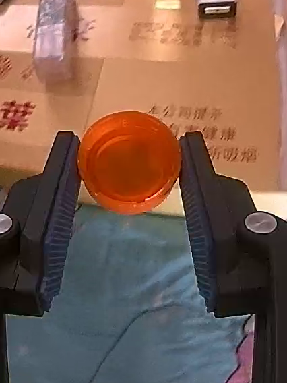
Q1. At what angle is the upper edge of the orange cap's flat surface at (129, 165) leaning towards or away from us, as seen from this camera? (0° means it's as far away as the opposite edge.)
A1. 0°

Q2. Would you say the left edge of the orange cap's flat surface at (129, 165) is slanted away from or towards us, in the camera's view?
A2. Away from us

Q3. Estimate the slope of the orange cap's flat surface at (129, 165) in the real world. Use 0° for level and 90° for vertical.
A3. 28°

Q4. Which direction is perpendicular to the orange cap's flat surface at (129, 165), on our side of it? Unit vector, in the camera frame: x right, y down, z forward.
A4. x=-0.12, y=0.07, z=-0.99

